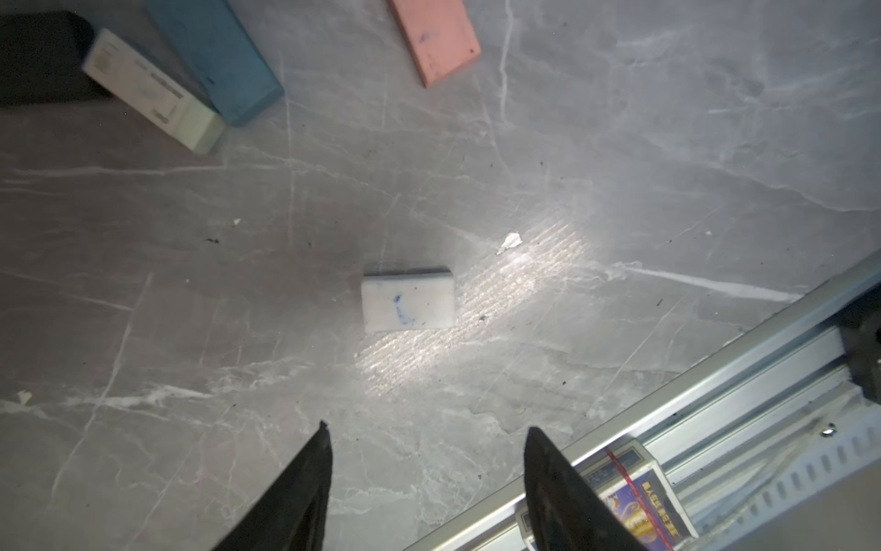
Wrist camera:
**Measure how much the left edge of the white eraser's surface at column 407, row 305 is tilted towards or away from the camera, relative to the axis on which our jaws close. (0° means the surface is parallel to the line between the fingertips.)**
towards the camera by 4 degrees

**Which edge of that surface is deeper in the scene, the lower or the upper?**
the lower edge

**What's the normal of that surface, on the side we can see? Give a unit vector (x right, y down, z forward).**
x=0.10, y=0.28, z=-0.95

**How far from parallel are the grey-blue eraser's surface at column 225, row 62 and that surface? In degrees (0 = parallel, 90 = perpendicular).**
3 degrees

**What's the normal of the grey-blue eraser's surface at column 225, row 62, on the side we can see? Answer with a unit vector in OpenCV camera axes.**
x=0.14, y=0.26, z=-0.95

